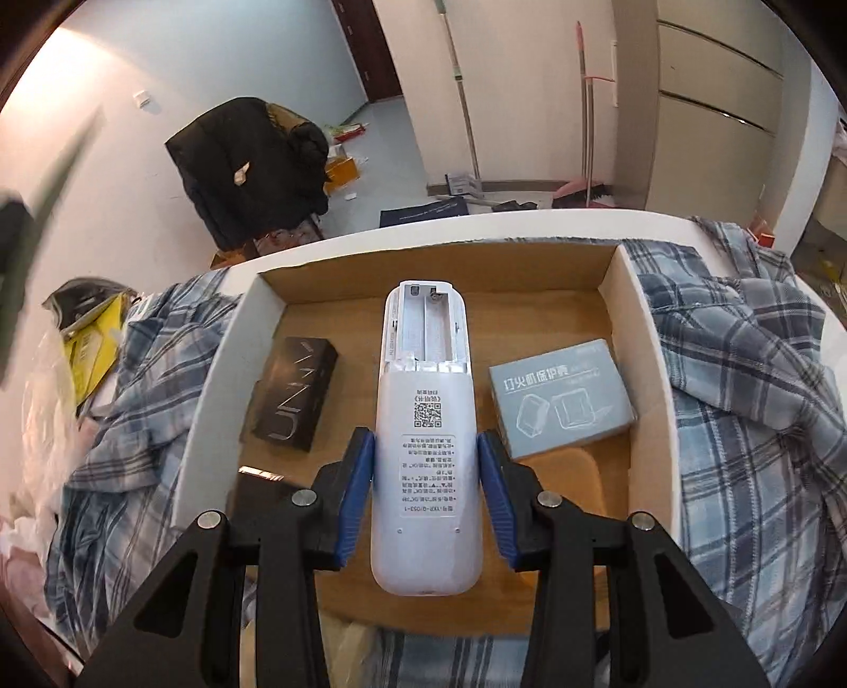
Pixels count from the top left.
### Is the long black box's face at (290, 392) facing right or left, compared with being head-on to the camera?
Left.

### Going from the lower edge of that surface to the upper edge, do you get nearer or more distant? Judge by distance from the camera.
More distant.

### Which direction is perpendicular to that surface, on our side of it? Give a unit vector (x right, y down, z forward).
x=-0.18, y=-0.51, z=-0.84

